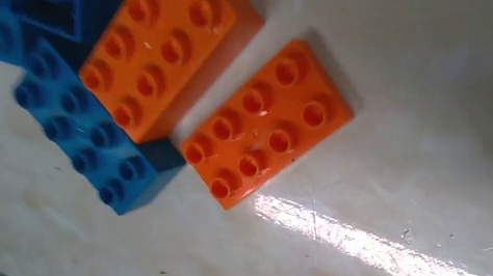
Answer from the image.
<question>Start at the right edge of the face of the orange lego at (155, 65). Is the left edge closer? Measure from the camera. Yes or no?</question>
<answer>no</answer>
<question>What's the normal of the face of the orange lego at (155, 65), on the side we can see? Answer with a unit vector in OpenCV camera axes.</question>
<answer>x=-0.47, y=0.15, z=-0.87</answer>
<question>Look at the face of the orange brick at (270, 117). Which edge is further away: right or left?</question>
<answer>left</answer>
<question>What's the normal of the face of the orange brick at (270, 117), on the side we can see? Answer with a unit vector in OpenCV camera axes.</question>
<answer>x=-0.47, y=0.16, z=-0.87</answer>
